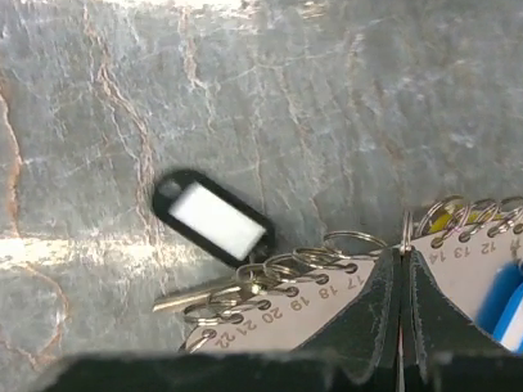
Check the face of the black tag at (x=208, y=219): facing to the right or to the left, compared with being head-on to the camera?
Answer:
to the left
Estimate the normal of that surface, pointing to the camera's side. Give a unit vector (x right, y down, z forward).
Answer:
[-0.20, -0.05, -0.98]
